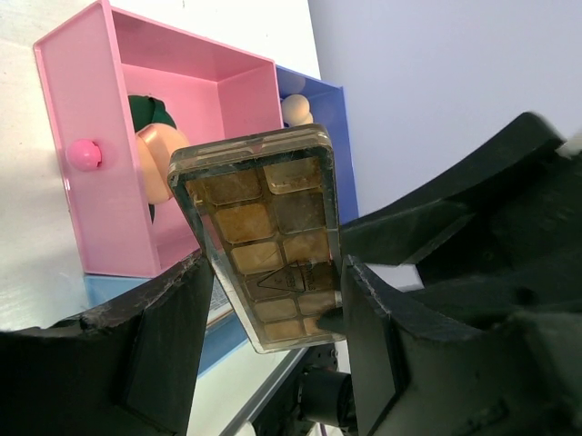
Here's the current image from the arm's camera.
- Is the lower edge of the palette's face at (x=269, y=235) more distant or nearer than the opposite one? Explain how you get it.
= Normal (right, down, forward): [0.04, 0.68, -0.73]
Result: more distant
